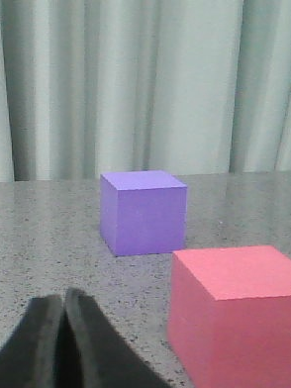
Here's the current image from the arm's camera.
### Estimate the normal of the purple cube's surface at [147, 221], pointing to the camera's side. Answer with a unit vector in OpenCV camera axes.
x=0.31, y=0.29, z=-0.91

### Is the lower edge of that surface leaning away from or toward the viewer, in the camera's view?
away from the viewer

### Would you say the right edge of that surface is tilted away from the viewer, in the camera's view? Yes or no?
yes

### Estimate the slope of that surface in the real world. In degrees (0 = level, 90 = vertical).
90°

